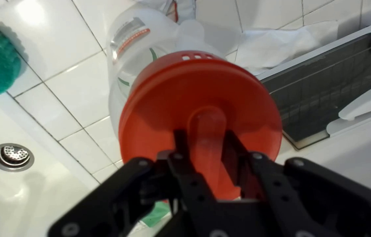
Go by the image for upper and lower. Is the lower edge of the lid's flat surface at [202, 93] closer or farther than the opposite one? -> farther
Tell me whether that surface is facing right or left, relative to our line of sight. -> right
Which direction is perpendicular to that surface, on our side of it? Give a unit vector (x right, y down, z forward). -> x=0.17, y=0.41, z=-0.90
